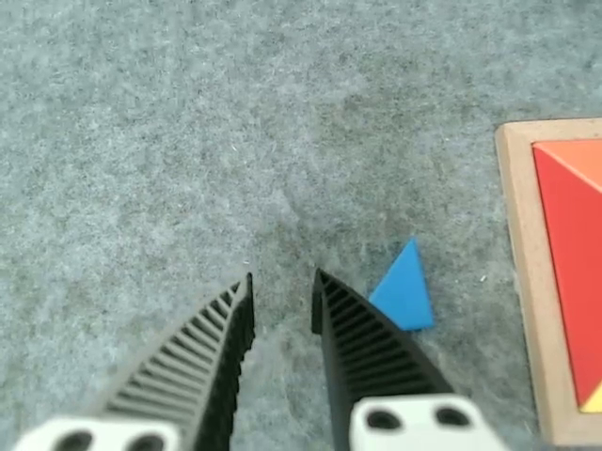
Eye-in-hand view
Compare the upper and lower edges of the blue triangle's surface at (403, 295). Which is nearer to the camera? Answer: The lower edge.
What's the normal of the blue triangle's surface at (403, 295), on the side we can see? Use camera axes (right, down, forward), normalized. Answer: x=-0.09, y=-0.32, z=-0.94
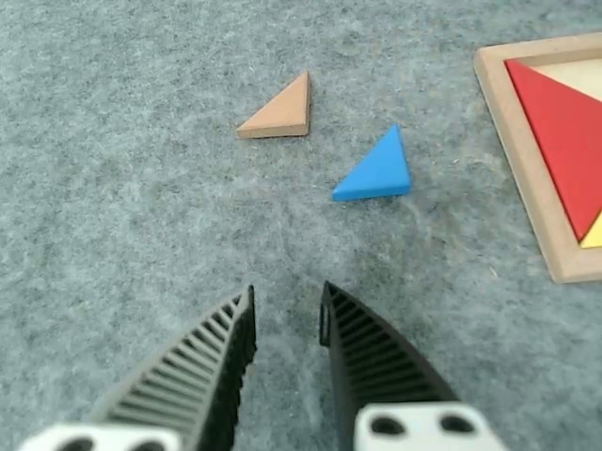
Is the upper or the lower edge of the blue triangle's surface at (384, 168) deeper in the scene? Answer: The upper edge.
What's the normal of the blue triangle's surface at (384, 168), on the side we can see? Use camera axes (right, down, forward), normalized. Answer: x=-0.10, y=-0.45, z=-0.89
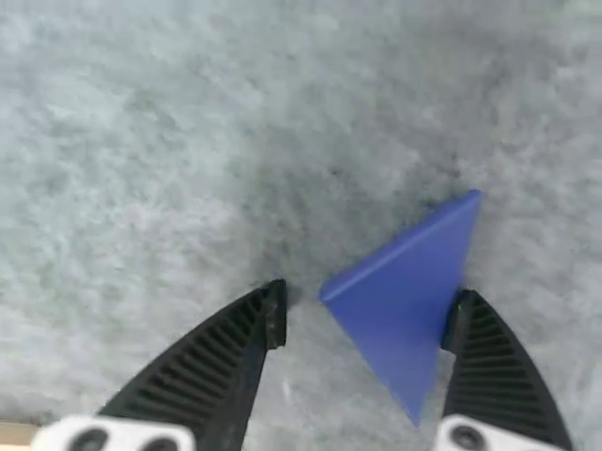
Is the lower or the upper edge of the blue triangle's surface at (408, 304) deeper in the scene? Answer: The lower edge.
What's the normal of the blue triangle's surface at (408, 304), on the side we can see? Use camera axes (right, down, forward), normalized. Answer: x=0.00, y=0.23, z=-0.97
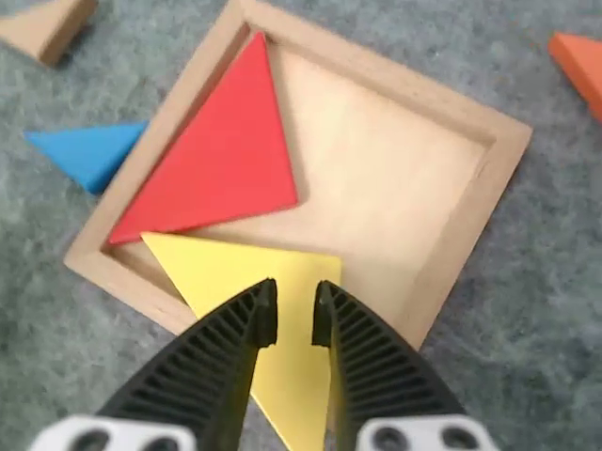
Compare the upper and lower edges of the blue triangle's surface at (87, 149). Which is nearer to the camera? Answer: The lower edge.
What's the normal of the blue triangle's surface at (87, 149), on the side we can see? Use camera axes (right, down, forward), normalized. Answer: x=-0.06, y=-0.20, z=-0.98
